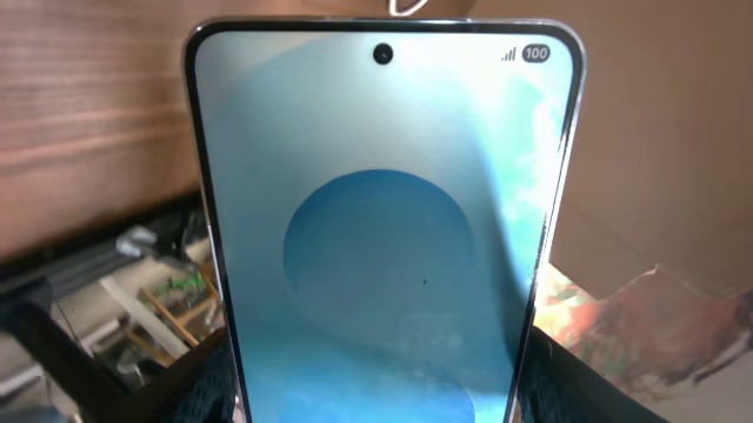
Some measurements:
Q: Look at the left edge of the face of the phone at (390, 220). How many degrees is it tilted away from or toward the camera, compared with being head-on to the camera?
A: 0 deg
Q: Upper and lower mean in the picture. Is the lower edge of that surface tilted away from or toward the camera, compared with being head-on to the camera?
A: Away
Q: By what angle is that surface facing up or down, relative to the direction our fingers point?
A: 5 deg up
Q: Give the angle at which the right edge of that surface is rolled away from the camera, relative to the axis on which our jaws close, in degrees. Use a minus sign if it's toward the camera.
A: -2
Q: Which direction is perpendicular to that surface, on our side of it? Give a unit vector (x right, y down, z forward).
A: (-0.04, 0.35, -0.93)
